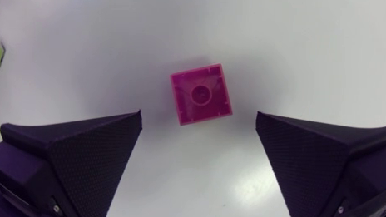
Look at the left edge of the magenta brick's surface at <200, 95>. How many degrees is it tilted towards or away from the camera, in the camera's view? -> 2 deg away from the camera.
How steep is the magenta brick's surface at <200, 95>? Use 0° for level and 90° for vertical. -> 2 deg.
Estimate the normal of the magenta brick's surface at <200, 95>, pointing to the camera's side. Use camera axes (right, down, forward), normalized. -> (-0.08, 0.00, -1.00)
